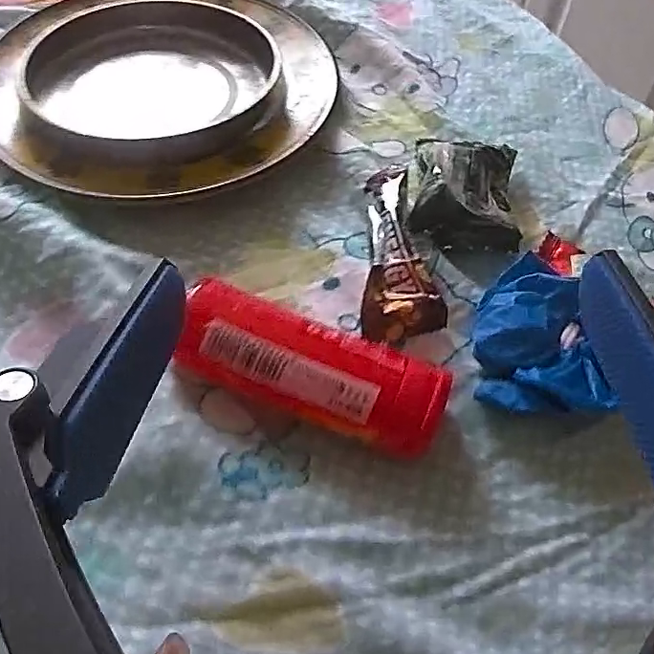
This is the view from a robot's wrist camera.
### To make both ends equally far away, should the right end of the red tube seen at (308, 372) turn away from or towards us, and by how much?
Turn it away from us by 6 degrees

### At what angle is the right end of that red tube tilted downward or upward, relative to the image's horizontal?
Downward by 23 degrees

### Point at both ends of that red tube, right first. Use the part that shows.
(442, 422) and (177, 312)

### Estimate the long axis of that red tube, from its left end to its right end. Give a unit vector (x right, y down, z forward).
[0.92, 0.38, -0.10]

